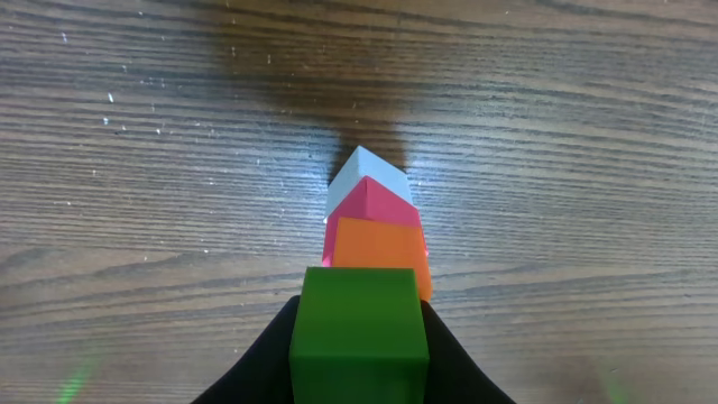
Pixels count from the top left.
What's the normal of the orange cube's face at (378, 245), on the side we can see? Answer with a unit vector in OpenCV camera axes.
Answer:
x=0.20, y=-0.73, z=-0.65
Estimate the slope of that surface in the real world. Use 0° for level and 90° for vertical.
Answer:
81°.
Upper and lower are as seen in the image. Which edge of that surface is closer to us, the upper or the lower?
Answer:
Lower.
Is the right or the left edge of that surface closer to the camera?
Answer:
Left.
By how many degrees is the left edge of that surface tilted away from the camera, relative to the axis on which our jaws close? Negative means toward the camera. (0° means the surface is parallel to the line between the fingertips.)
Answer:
-15
